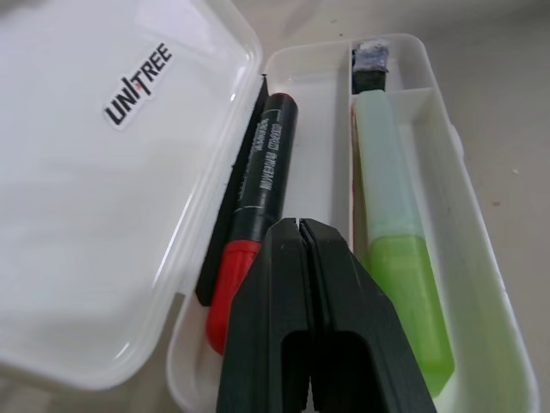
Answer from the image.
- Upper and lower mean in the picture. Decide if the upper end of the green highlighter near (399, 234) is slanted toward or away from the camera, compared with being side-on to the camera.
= Away
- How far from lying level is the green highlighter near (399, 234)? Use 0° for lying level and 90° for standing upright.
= 2 degrees
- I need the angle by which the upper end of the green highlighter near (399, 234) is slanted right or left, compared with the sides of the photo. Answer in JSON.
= {"direction": "left", "degrees": 13}
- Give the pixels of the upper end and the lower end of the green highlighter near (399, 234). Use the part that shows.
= (365, 90) and (436, 396)
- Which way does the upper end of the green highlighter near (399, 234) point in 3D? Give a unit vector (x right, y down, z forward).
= [0.06, -0.73, 0.68]
